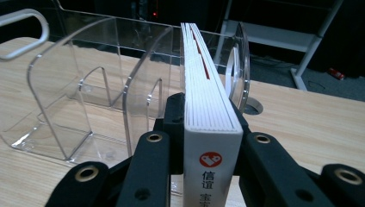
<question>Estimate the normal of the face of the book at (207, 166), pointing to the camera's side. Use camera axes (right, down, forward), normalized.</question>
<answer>x=0.02, y=0.47, z=-0.88</answer>
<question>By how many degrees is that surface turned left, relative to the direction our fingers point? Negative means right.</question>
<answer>-1</answer>
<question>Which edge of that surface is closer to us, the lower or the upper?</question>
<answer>Upper</answer>
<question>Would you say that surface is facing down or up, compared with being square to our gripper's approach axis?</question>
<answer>Down</answer>
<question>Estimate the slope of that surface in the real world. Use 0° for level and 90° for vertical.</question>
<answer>77°</answer>
